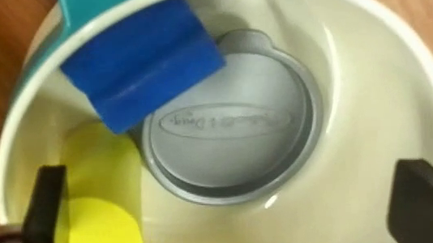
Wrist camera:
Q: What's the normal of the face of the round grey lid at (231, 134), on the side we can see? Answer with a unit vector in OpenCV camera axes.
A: x=0.14, y=0.42, z=-0.89
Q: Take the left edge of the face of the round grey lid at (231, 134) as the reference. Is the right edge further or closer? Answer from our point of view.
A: further
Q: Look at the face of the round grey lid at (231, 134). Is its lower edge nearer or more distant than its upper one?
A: more distant
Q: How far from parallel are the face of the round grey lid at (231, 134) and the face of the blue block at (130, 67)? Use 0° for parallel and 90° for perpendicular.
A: 8°
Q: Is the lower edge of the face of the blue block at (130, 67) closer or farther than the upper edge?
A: farther
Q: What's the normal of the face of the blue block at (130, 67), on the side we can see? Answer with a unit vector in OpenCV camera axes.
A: x=0.12, y=0.30, z=-0.95
